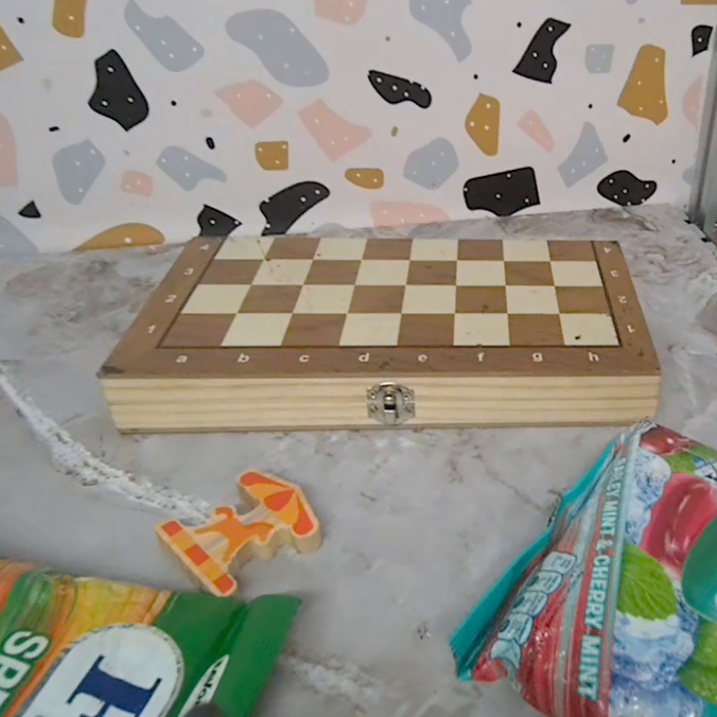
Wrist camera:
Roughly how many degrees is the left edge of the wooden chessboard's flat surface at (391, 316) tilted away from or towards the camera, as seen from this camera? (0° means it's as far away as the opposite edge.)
7° away.

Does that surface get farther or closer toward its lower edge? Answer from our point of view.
Closer.

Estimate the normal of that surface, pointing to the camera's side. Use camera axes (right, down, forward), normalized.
x=-0.09, y=-0.81, z=-0.58

